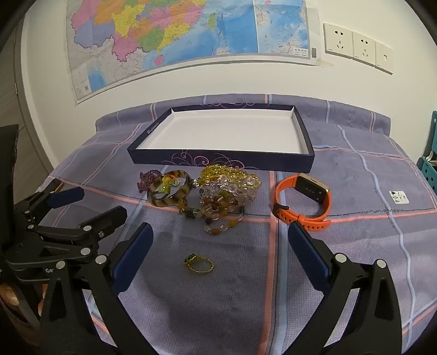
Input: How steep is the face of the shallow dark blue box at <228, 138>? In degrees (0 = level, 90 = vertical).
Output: 2 degrees
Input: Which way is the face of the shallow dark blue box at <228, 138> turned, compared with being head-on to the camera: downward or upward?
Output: Upward
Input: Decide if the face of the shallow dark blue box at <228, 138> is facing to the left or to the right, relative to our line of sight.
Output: To the left
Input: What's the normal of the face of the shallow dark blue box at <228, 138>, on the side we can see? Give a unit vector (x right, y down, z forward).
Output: x=-0.12, y=-0.71, z=-0.69
